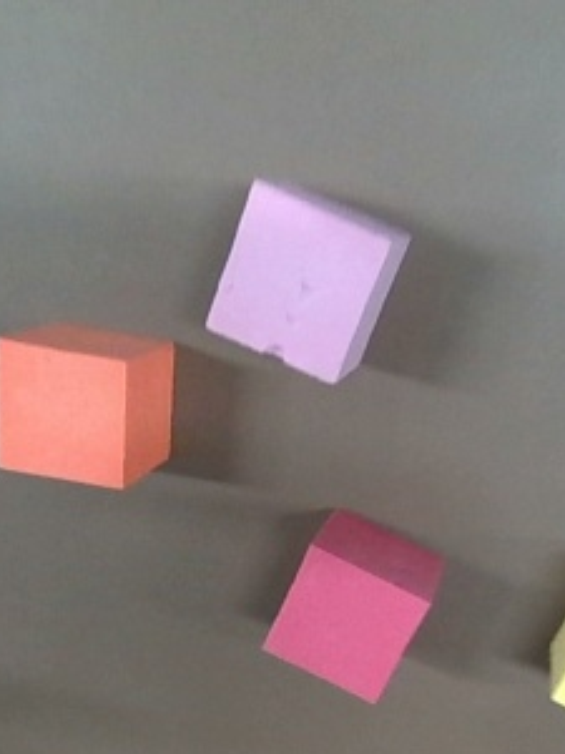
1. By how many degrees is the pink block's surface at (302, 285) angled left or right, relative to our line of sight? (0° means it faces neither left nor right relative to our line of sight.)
15 deg left
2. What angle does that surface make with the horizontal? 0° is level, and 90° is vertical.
1 deg
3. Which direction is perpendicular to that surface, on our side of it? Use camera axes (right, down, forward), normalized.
[-0.27, 0.17, -0.95]
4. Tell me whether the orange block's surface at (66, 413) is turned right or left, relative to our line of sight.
left
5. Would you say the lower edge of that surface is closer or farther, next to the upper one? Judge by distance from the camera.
farther
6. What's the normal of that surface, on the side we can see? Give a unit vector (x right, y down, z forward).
[-0.23, 0.17, -0.96]
